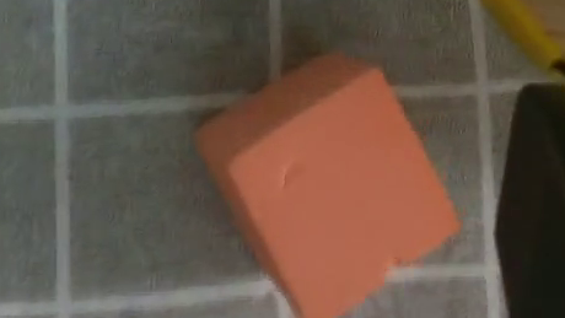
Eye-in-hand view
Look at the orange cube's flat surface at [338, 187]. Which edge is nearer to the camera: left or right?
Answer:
the left edge
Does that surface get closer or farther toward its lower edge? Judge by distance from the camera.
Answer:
farther
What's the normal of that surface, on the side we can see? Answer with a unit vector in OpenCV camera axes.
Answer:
x=0.28, y=0.14, z=-0.95
